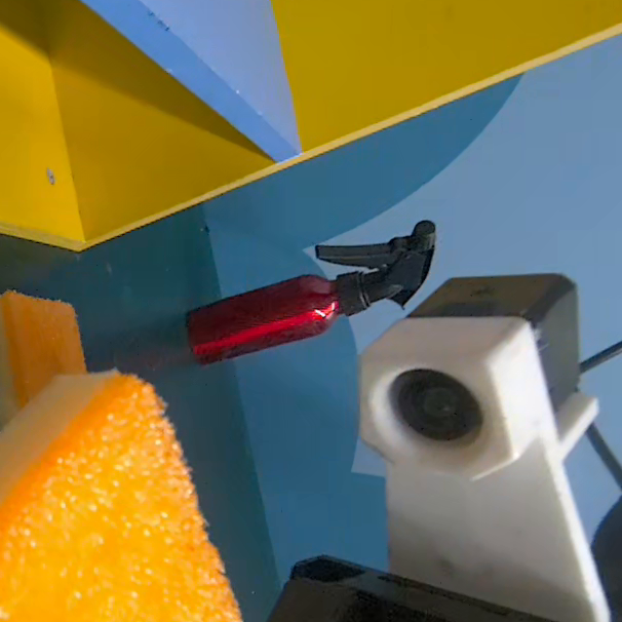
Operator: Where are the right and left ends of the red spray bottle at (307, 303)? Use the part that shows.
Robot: (444, 252) and (190, 347)
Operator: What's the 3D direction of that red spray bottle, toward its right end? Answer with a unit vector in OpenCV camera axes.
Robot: (0.92, -0.32, -0.21)
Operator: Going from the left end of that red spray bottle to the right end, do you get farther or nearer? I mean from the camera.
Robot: nearer
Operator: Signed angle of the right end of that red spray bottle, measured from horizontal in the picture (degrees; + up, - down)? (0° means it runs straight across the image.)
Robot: 20
